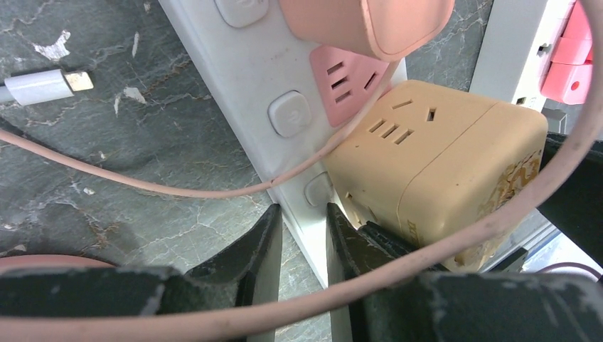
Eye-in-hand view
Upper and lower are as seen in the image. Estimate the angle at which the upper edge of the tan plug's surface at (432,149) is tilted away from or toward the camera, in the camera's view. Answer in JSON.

{"direction": "away", "degrees": 45}

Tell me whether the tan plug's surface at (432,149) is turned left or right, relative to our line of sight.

Left.

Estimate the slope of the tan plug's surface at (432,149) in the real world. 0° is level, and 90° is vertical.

89°.

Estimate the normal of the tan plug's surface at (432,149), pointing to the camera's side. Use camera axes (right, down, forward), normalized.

[-0.41, -0.66, -0.63]

